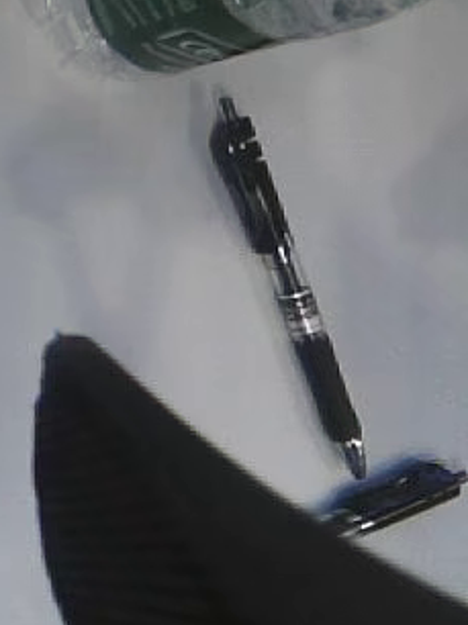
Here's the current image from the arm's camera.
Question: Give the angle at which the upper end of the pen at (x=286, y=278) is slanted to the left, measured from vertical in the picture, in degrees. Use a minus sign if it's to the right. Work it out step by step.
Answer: Ends: upper (x=218, y=97); lower (x=361, y=477)
Result: 21

